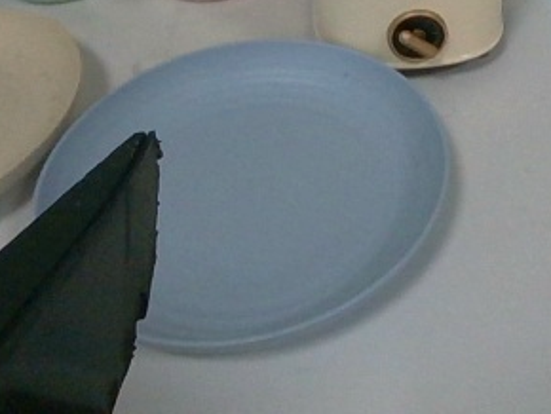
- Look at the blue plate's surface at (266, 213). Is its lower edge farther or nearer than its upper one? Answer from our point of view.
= Nearer
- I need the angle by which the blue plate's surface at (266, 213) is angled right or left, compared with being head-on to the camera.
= 10 degrees left
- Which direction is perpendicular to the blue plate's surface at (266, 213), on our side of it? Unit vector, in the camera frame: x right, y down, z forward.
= (-0.13, -0.67, -0.73)
